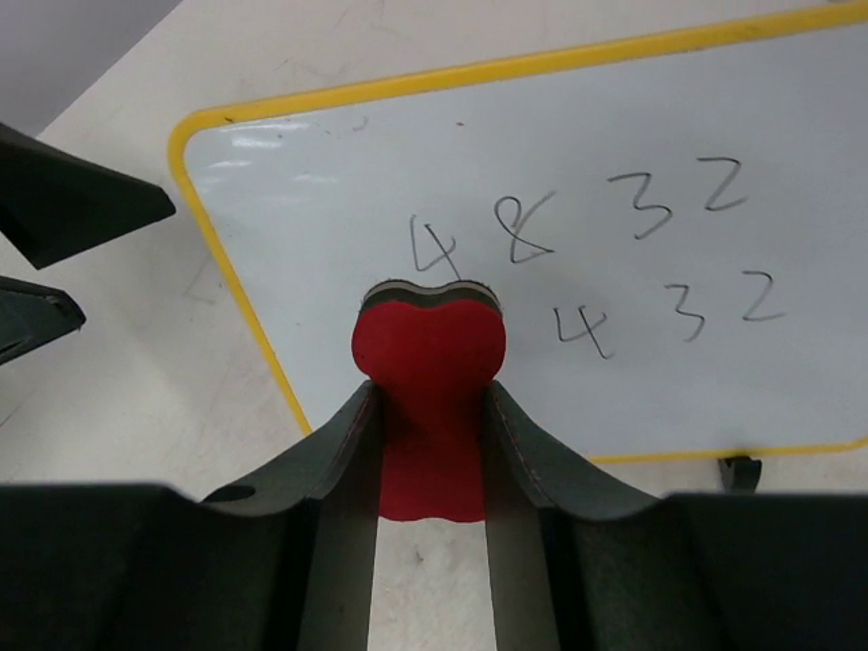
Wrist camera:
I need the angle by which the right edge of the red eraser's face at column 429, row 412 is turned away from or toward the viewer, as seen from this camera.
toward by 1°
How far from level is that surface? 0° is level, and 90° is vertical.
45°
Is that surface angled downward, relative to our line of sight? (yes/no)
yes
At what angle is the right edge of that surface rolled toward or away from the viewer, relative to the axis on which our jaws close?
0°
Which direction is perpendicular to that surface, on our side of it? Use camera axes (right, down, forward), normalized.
(0.00, 0.43, -0.90)
